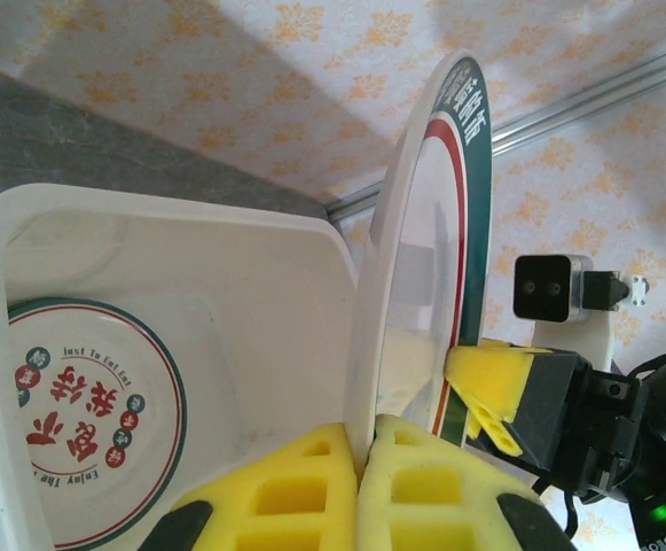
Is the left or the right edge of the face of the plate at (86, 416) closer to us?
Left
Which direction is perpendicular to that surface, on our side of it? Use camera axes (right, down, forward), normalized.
(0.82, -0.30, -0.49)
